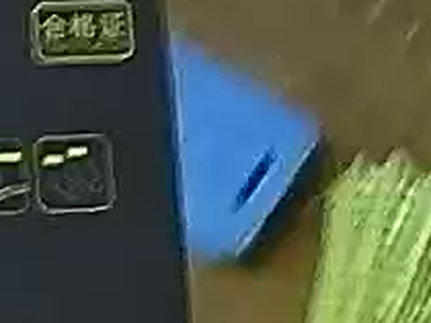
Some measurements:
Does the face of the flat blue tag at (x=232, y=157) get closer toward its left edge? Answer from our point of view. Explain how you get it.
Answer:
Normal (right, down, forward): x=0.13, y=-0.46, z=-0.88
Result: yes
